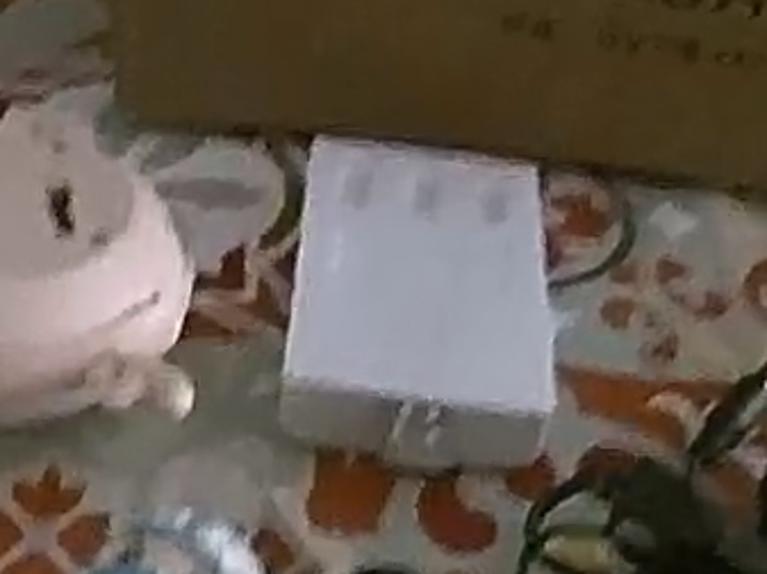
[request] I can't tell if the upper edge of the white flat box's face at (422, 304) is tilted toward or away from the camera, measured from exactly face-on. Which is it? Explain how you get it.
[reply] Normal (right, down, forward): [0.13, -0.76, -0.64]
Result: Away.
